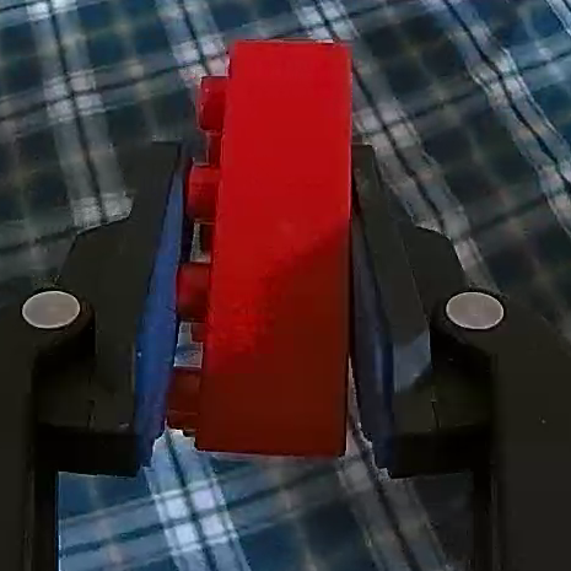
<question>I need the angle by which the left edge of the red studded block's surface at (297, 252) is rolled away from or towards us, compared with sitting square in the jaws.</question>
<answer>0 deg</answer>
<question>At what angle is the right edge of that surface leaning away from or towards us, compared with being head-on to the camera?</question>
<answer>away by 3 deg</answer>
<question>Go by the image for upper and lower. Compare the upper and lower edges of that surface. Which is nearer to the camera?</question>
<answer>lower</answer>
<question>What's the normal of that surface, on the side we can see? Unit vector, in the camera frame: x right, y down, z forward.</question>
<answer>x=0.04, y=-0.22, z=-0.97</answer>
